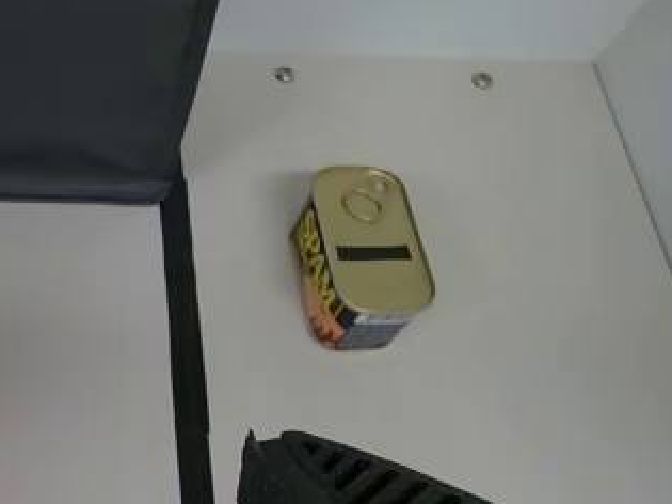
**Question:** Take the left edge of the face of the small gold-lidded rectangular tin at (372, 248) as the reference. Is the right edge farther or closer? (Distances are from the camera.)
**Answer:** Farther.

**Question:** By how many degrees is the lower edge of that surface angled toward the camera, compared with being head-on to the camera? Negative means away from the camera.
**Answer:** 37

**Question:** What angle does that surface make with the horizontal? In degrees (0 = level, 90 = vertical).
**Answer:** 1 deg.

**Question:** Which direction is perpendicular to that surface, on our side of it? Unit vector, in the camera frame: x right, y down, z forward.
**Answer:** x=0.31, y=-0.57, z=-0.76

